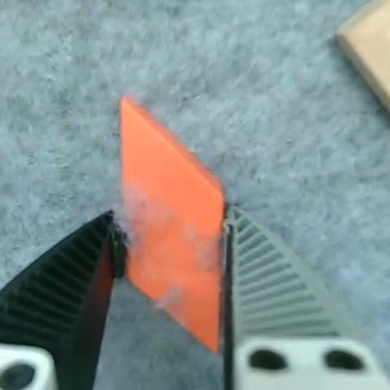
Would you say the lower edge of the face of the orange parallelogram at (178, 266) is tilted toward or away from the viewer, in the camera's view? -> Away.
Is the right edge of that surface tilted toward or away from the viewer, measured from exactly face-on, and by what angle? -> 3° toward.
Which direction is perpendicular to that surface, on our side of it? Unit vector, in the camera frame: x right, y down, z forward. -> x=0.00, y=0.45, z=-0.89
